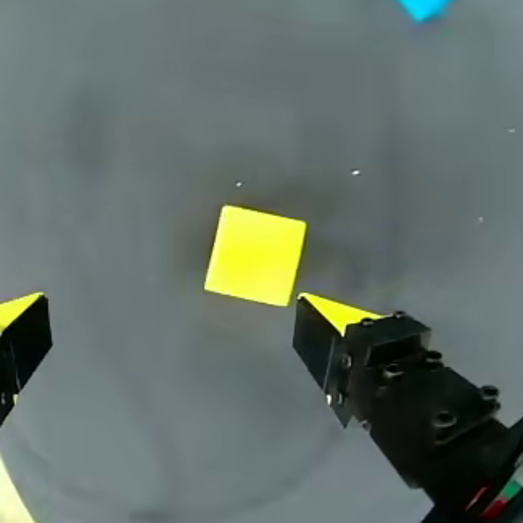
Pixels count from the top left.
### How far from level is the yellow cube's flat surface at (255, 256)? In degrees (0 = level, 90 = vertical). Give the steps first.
Normal (right, down, forward): x=0.10, y=0.05, z=-0.99
Up: x=0.10, y=0.03, z=-0.99
Result: 1 deg

